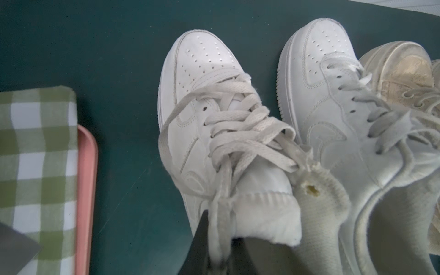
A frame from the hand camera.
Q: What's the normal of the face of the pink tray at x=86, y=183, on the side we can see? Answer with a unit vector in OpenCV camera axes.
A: [0.04, -0.11, -0.99]
